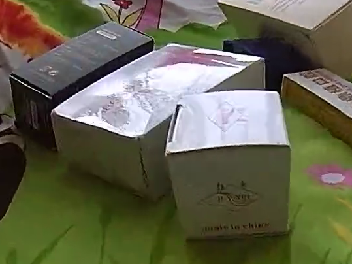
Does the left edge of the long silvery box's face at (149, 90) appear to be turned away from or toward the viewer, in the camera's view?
Away from the viewer
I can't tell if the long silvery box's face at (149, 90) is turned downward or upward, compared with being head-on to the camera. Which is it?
Upward
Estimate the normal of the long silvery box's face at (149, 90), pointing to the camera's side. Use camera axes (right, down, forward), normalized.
x=-0.15, y=-0.84, z=-0.53
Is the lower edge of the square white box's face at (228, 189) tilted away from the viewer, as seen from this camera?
Yes
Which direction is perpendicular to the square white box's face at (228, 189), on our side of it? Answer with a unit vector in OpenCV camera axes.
x=-0.10, y=0.50, z=-0.86
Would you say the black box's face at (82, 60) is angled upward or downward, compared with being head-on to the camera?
Upward
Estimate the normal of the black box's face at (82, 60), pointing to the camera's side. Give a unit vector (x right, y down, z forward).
x=0.14, y=-0.74, z=-0.65
